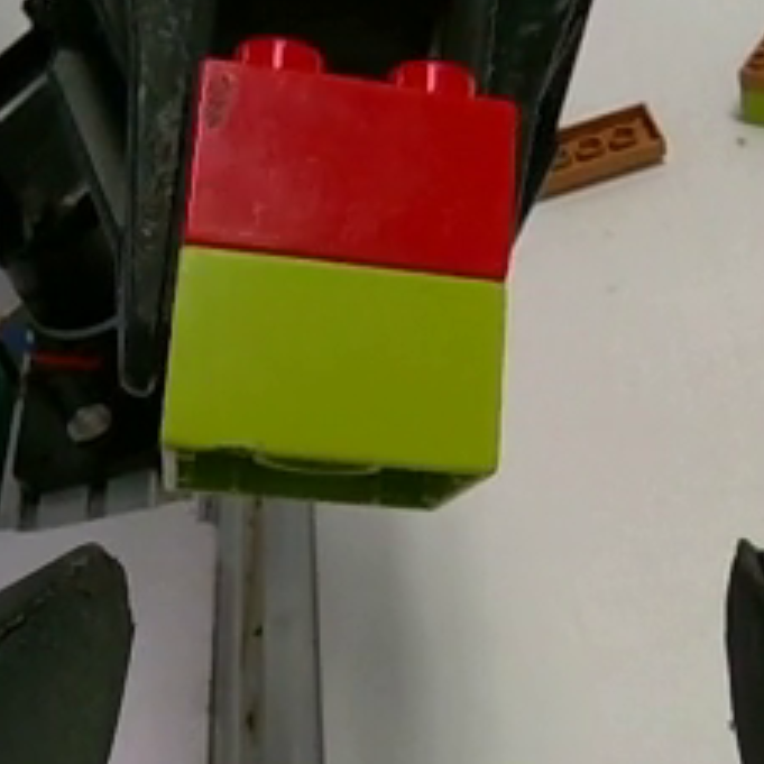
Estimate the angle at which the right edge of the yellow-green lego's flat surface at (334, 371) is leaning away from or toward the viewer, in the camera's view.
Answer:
Away from the viewer by 5°
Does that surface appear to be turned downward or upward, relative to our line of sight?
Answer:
Upward
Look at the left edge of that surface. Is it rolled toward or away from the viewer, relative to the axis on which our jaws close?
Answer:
Toward the viewer
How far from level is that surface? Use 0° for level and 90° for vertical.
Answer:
40°
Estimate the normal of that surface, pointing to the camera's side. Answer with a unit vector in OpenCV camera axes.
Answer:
x=0.12, y=-0.17, z=-0.98
